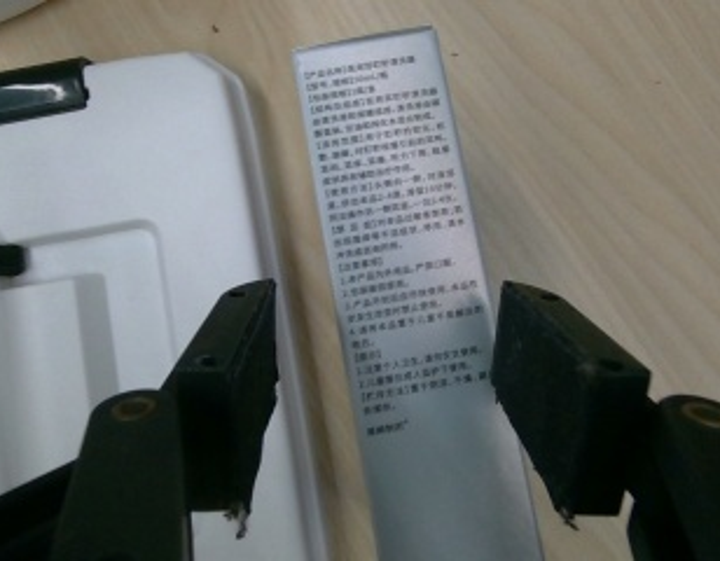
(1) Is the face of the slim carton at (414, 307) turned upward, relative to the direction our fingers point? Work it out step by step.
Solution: Normal (right, down, forward): [0.03, -0.11, -0.99]
Fingers: [-0.05, -0.31, 0.95]
Result: yes
